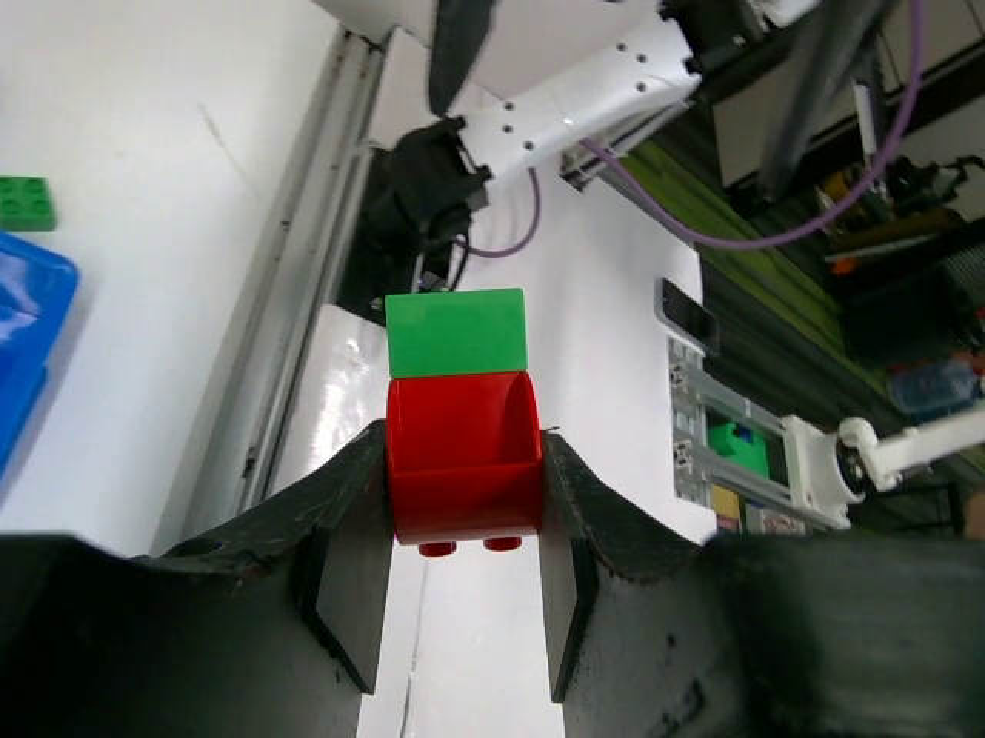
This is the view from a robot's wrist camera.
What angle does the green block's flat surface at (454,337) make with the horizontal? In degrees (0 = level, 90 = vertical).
42°
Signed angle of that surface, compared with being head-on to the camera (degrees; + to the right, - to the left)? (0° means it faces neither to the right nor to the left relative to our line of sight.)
0
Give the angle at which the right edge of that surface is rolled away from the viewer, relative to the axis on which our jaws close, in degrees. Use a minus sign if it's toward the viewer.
4
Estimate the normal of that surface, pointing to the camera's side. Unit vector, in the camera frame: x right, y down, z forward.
[0.06, 0.04, -1.00]
